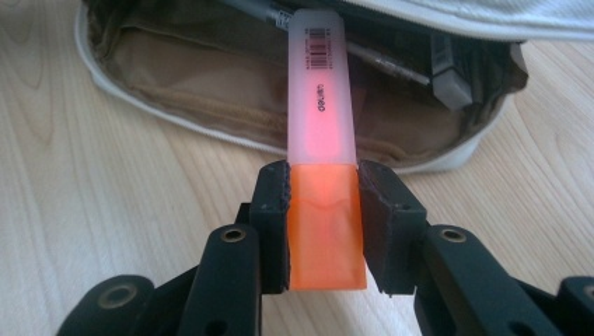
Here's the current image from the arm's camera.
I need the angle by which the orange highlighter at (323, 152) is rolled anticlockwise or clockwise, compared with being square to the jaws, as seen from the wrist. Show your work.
Ends: upper (313, 8); lower (332, 289)
Axis, lower to upper (right, down, forward): x=-0.03, y=-0.92, z=0.39
Fingers: x=-0.01, y=-0.31, z=0.95
Result: 2° anticlockwise

